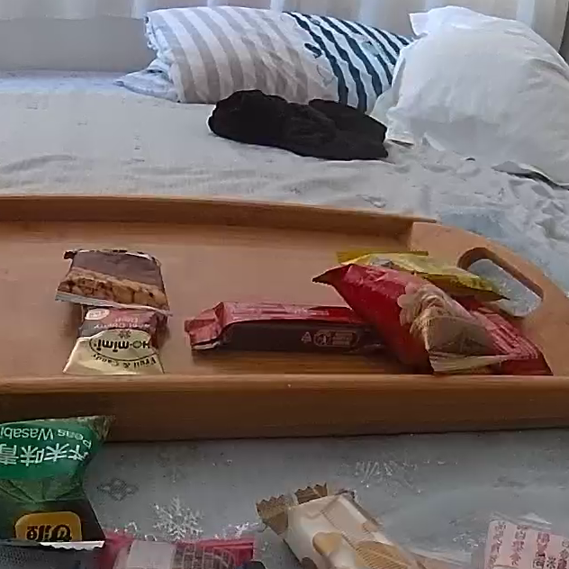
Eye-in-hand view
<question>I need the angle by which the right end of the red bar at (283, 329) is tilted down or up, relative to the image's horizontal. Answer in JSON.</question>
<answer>{"direction": "down", "degrees": 1}</answer>
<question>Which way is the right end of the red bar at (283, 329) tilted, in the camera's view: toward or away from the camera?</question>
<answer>away</answer>
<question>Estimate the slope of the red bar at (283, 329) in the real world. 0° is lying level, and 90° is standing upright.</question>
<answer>2°</answer>
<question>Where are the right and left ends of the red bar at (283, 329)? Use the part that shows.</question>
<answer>(383, 332) and (184, 327)</answer>
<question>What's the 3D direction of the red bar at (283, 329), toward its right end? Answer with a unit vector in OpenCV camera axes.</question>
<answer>[0.97, 0.03, 0.25]</answer>
